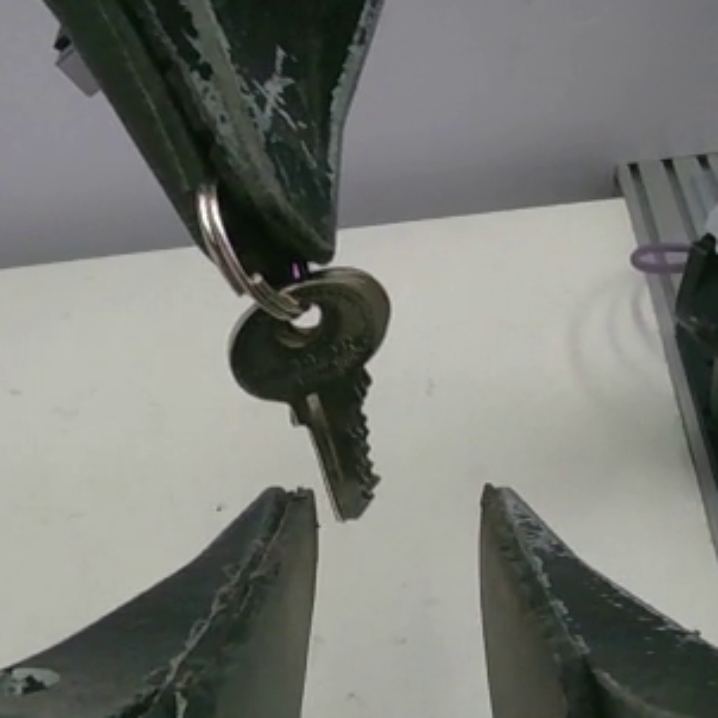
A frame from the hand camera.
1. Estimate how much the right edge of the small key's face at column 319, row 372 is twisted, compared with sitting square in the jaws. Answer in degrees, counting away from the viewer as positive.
25
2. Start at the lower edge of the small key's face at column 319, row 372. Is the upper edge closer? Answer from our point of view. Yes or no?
Yes
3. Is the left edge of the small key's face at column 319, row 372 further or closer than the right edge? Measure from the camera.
Closer
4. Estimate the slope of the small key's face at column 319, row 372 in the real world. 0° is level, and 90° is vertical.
83°
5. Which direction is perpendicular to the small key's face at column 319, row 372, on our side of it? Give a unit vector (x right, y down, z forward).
(0.38, 0.49, -0.78)
